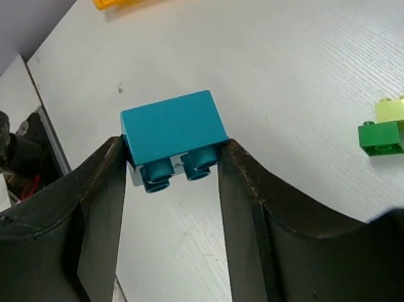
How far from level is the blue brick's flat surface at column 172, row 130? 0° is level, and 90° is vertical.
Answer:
39°
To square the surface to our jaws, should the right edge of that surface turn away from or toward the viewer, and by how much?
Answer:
turn it toward the viewer by 3°
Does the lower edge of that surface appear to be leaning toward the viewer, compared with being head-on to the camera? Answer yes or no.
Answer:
yes
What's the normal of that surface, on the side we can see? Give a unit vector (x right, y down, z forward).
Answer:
(0.10, -0.32, -0.94)
